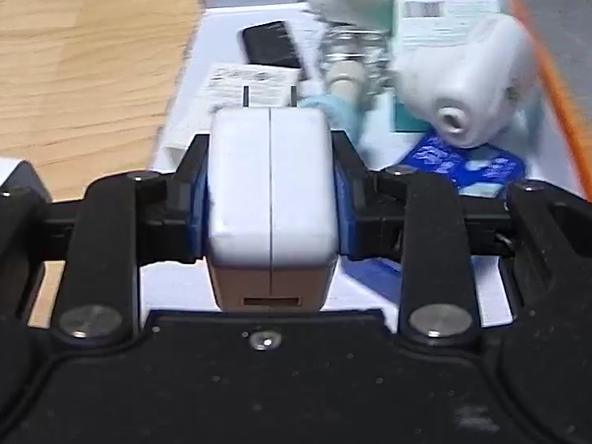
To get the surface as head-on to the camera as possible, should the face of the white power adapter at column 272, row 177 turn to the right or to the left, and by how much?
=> turn it to the left by 2 degrees
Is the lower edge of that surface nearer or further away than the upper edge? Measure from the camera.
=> nearer
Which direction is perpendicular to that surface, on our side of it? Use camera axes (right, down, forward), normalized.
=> x=0.06, y=-0.61, z=-0.79
